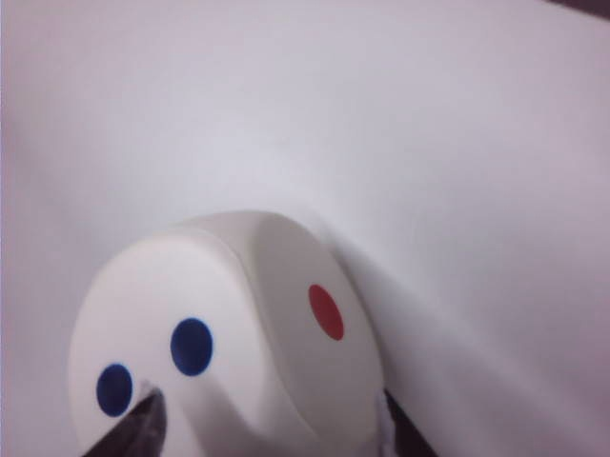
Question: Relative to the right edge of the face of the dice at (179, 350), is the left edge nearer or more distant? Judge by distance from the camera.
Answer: more distant

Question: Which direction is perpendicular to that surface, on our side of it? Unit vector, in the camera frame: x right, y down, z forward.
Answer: [-0.45, -0.20, -0.87]

